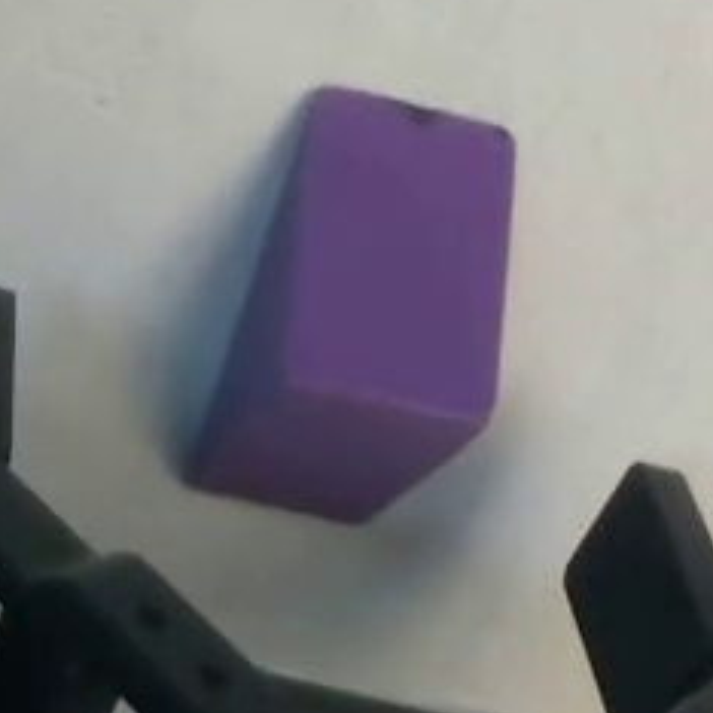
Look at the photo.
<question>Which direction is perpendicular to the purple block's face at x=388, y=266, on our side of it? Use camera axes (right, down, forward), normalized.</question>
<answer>x=0.34, y=-0.35, z=-0.87</answer>
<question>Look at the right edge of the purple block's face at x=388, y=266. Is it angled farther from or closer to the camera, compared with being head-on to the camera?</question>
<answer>farther</answer>
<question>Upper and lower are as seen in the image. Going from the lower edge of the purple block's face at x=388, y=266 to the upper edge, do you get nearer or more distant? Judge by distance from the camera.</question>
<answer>more distant</answer>
